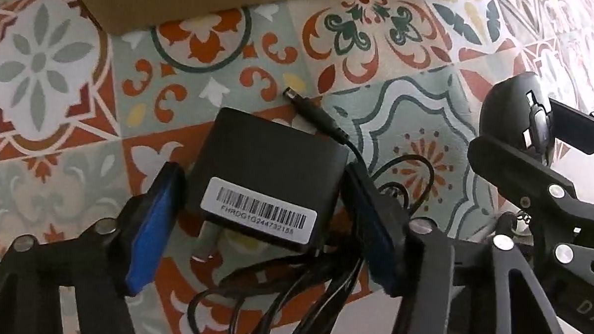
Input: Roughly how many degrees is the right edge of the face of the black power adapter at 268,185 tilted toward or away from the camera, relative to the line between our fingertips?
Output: 1° away from the camera
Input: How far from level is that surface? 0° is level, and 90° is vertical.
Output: 10°
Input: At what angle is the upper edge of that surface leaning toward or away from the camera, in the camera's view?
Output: 9° away from the camera
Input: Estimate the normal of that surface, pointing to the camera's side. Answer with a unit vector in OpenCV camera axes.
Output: x=0.14, y=-0.22, z=-0.96
